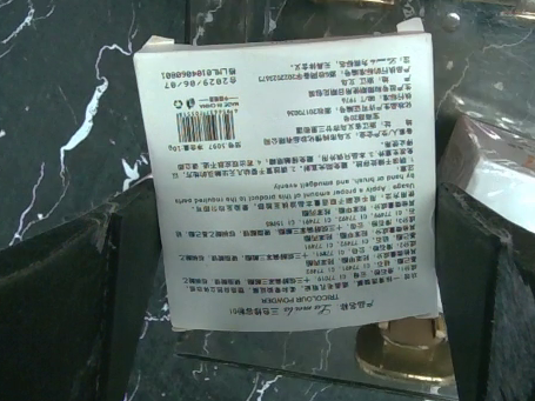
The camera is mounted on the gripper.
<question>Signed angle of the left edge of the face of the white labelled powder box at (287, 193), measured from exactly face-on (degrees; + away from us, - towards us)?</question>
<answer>1</answer>
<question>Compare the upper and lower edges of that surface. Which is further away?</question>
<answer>lower</answer>
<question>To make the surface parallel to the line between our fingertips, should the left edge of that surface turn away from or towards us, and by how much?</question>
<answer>turn it 2 degrees away from us</answer>
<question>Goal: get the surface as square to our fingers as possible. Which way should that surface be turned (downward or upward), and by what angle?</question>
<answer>turn it 38 degrees down</answer>
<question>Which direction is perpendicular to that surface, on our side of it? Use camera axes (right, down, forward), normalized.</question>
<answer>(-0.06, 0.33, -0.94)</answer>
